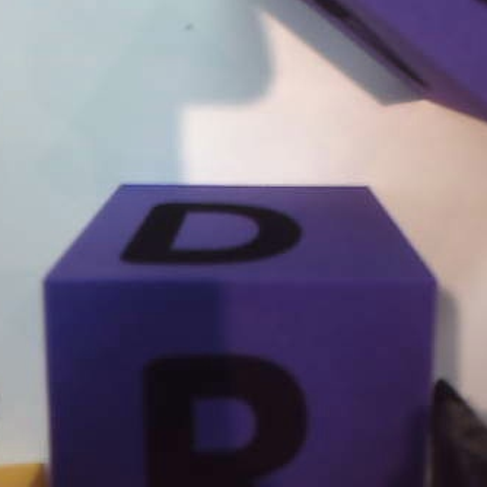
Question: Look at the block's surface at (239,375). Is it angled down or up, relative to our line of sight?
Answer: down

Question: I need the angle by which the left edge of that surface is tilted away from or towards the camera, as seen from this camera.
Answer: 1° away from the camera

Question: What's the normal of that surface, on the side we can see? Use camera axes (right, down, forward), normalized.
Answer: [-0.01, 0.33, -0.95]

